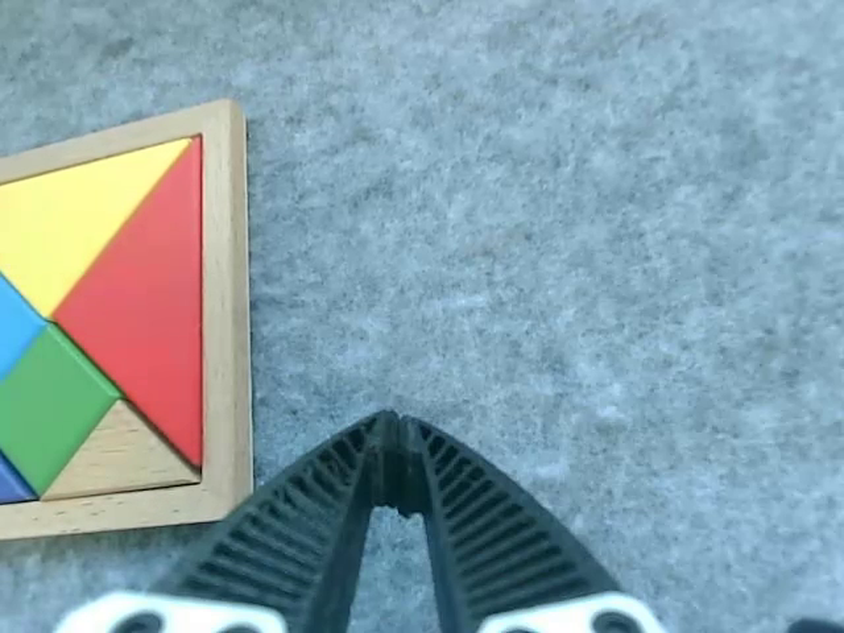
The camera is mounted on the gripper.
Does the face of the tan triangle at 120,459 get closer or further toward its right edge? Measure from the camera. closer
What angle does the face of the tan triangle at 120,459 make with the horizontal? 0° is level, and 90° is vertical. 3 degrees
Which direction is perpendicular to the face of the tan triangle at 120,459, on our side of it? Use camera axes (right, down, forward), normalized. x=-0.25, y=-0.19, z=-0.95
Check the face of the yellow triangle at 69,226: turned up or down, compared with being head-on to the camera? up
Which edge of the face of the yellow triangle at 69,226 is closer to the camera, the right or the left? right
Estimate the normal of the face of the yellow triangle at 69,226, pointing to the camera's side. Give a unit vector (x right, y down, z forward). x=-0.26, y=-0.26, z=-0.93
